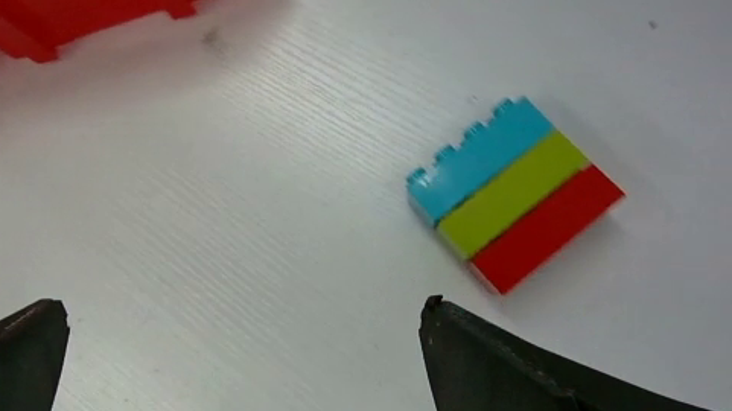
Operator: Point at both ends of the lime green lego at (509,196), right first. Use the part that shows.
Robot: (572,143) and (450,245)
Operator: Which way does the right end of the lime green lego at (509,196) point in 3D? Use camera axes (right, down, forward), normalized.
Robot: x=0.75, y=-0.65, z=0.05
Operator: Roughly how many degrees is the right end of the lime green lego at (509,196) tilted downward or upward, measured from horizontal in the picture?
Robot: 40° upward.
